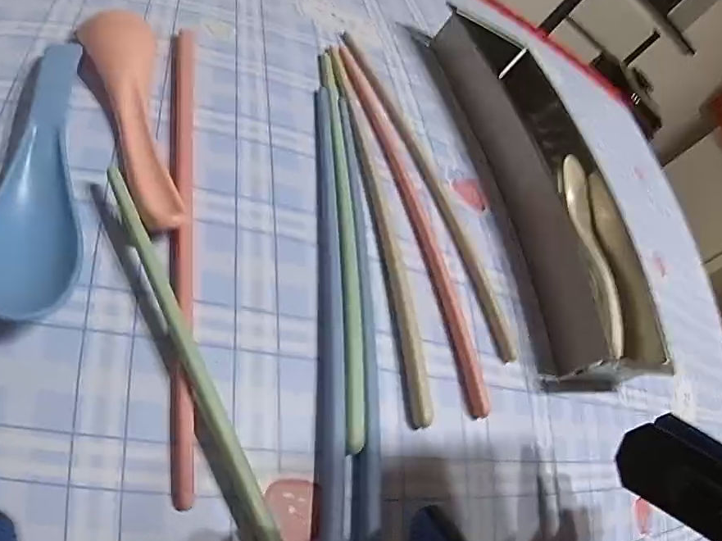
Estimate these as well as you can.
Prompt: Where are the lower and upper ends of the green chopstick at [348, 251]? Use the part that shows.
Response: [354, 455] and [326, 51]

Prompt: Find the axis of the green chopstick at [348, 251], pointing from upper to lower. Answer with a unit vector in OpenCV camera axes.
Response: [0.05, 0.85, -0.53]

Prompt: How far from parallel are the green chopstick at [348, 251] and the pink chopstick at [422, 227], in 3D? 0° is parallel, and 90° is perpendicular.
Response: 14°

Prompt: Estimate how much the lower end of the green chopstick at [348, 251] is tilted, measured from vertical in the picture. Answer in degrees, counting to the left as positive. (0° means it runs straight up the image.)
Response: -4

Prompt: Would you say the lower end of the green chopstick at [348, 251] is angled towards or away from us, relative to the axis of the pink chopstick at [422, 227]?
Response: Towards us

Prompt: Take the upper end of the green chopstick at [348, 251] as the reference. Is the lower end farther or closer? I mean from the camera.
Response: Closer

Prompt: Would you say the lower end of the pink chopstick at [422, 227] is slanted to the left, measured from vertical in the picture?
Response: No

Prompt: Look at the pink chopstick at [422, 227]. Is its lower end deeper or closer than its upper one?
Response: Closer

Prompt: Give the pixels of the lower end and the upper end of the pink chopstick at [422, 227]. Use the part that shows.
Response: [481, 417] and [340, 47]

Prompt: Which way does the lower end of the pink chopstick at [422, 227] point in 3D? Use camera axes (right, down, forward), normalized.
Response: [0.26, 0.88, -0.40]

